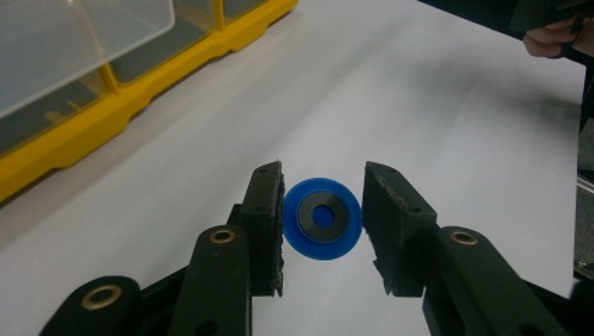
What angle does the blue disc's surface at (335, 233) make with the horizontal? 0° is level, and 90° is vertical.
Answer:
18 deg
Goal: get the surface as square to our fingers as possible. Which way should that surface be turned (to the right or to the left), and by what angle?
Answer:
turn it 4 deg to the left
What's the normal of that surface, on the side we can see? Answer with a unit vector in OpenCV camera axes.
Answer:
x=0.06, y=-0.30, z=-0.95
